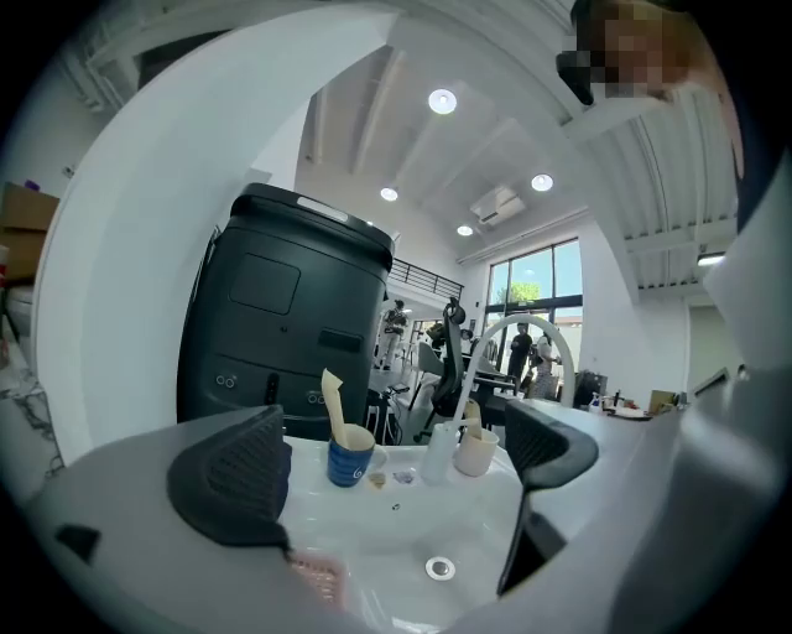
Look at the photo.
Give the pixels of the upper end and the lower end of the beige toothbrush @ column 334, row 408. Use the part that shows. column 327, row 369 and column 343, row 448
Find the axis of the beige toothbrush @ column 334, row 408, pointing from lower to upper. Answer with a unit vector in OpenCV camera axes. (-0.07, -0.99, -0.09)
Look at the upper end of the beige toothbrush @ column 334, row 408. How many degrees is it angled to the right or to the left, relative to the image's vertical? 11° left
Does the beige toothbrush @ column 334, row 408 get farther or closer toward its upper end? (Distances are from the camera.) closer
